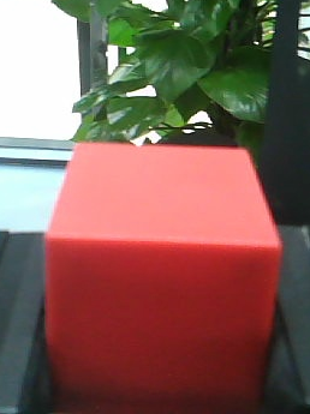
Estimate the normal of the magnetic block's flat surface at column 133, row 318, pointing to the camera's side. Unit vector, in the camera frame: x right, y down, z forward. [0.04, 0.47, -0.88]
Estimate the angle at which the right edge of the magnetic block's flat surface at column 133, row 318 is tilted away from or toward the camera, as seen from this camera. Away from the camera by 1 degree
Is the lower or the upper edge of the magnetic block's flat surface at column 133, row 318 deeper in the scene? The lower edge
